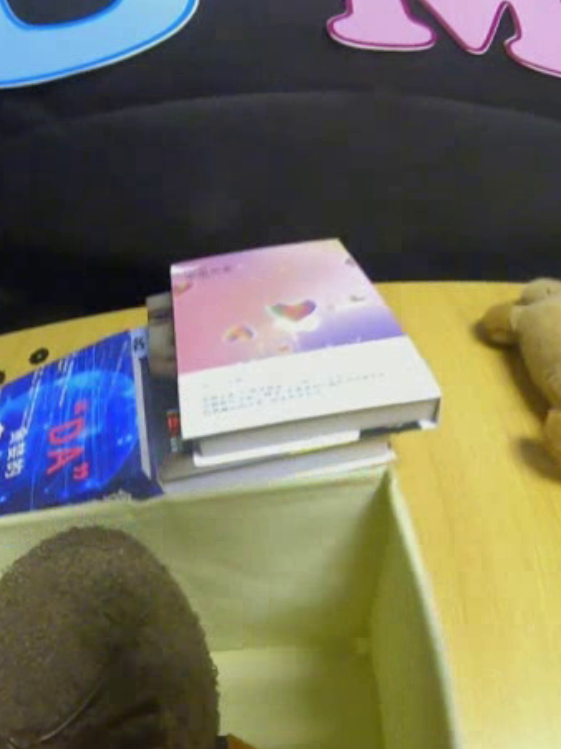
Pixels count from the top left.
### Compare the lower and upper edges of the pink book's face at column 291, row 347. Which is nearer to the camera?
lower

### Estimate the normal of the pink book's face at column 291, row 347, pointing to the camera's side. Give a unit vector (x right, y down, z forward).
(-0.11, -0.76, -0.64)

